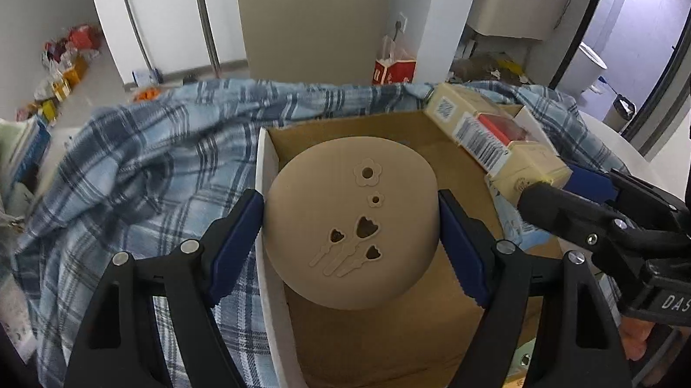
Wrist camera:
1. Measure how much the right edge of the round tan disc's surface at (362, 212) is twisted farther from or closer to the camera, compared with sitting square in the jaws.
Closer by 4°.
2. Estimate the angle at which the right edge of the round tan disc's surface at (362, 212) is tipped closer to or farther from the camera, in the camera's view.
0°.
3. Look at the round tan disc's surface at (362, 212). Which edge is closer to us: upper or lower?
Lower.
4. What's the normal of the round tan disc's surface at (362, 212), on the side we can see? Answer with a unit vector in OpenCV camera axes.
x=-0.06, y=-0.34, z=-0.94
